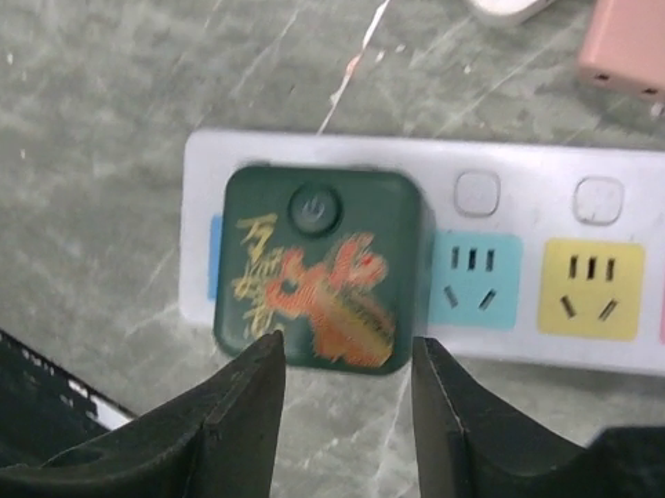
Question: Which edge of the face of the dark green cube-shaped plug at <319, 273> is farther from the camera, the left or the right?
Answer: left

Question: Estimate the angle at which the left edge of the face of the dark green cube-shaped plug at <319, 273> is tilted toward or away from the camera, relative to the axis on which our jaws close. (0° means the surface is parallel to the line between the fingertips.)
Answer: away by 9°

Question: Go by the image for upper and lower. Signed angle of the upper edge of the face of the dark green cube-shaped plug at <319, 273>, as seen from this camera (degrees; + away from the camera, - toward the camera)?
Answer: 2

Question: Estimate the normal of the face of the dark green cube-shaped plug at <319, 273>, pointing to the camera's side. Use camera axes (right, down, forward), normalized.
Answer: (-0.23, -0.08, -0.97)

